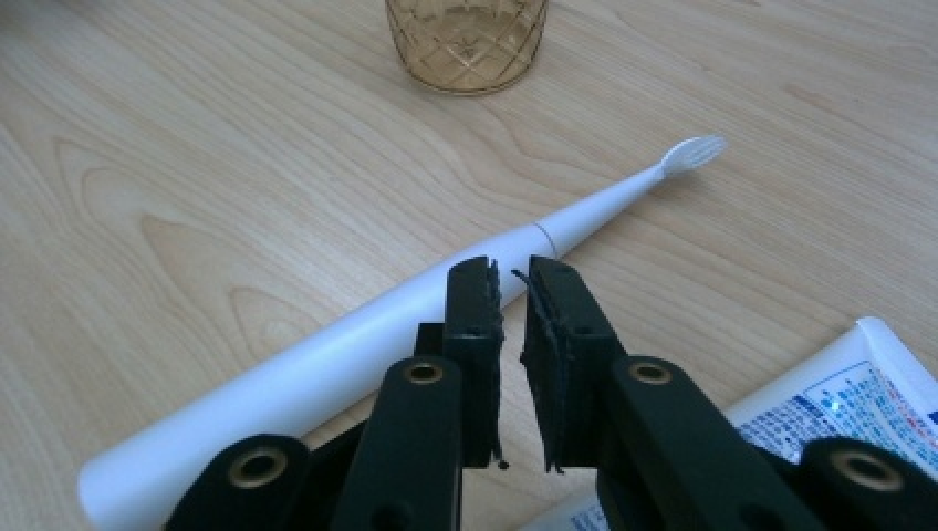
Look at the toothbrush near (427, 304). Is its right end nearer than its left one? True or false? False.
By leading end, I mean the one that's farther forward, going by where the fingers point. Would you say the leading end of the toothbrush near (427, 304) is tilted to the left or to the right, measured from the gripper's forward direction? Right.
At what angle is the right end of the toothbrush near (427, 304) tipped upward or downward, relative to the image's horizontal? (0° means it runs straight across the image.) Up by 30°.
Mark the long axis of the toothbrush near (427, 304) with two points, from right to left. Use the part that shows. (720, 135) and (79, 503)
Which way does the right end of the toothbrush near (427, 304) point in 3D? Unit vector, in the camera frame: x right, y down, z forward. x=0.84, y=-0.47, z=0.27
